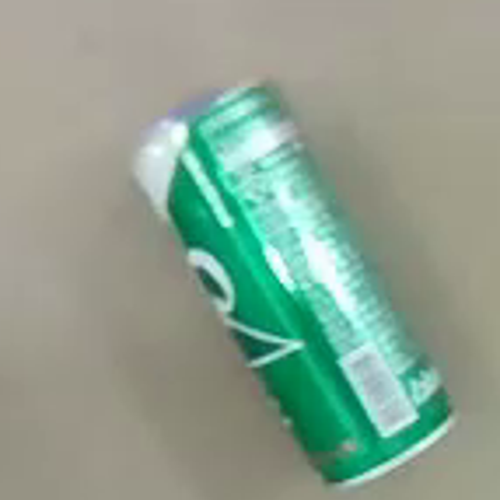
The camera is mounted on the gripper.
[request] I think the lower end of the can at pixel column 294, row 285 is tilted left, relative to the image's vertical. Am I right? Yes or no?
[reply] no
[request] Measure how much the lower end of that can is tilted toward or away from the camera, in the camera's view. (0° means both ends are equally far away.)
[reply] away from the camera by 2 degrees
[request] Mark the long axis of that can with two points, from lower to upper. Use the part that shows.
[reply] column 394, row 468 and column 192, row 103
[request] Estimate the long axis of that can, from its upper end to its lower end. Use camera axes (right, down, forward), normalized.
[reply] [0.48, 0.88, 0.00]
